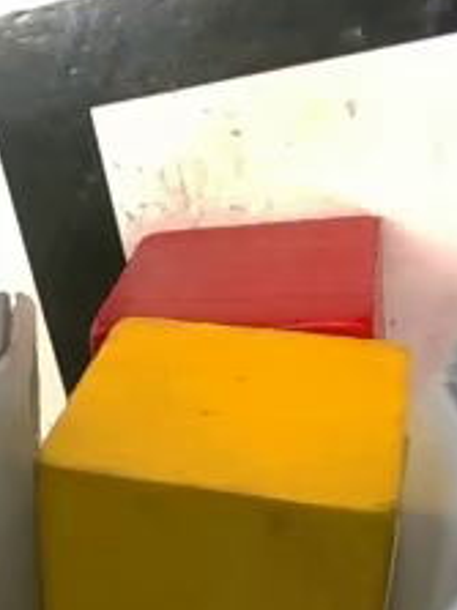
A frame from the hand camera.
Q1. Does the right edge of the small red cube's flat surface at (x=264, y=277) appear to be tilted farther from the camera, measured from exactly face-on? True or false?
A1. false

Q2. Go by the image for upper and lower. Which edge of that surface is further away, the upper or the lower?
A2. upper

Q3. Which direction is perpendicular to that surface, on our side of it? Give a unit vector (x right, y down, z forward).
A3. (-0.11, -0.92, -0.38)

